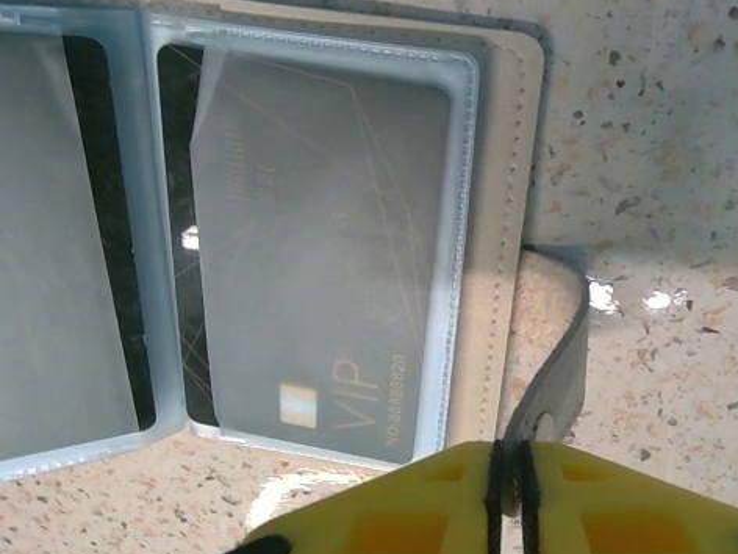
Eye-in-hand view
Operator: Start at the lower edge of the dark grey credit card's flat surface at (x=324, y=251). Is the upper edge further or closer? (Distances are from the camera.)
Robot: Closer
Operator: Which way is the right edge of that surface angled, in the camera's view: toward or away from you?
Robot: Toward
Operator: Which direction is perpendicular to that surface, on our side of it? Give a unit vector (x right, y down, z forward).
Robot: (-0.29, 0.44, -0.85)
